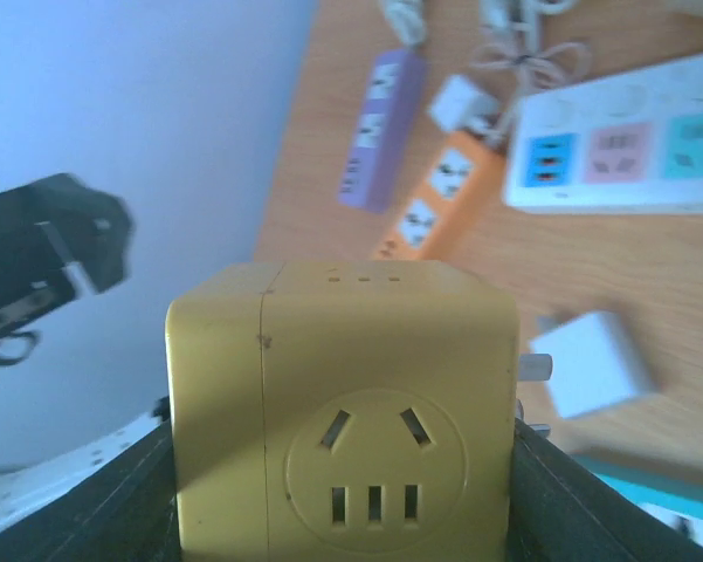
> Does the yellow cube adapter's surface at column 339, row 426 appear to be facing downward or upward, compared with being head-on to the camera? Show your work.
Normal (right, down, forward): x=0.05, y=0.12, z=-0.99
Result: down
